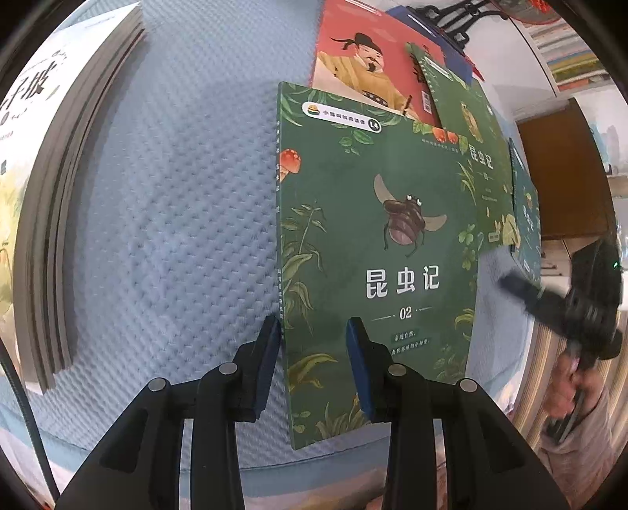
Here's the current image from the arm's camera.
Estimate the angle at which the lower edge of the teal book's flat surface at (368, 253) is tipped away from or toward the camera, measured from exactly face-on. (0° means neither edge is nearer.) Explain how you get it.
Normal (right, down, forward): x=0.34, y=-0.02, z=-0.94
Result: Toward by 2°.
